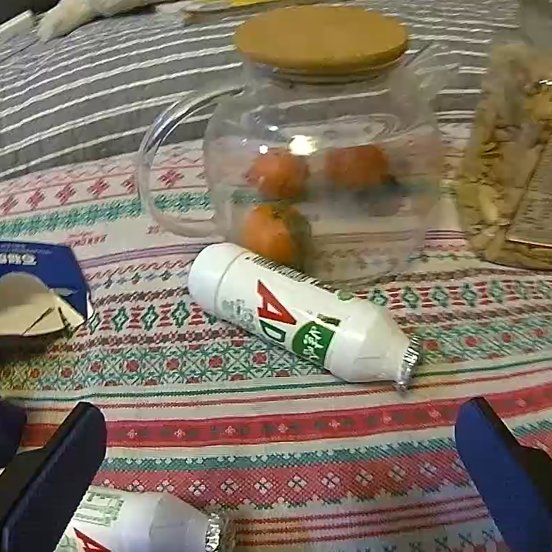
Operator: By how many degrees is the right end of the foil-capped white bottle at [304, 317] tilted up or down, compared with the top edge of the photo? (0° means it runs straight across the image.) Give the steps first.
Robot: Ends: right [414, 372]; left [193, 261]
Result: 27 deg down
